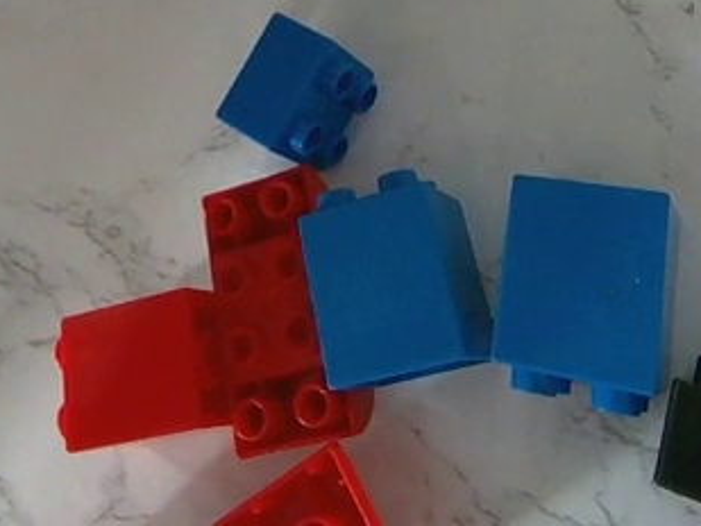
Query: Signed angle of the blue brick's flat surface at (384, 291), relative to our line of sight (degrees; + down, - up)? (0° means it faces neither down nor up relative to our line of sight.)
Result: -4
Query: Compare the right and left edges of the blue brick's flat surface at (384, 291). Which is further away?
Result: The left edge.
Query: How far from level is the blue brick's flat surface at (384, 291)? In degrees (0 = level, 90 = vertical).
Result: 1 degree.
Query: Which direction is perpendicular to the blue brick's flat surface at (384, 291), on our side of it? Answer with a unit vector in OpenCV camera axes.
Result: [-0.38, -0.09, -0.92]
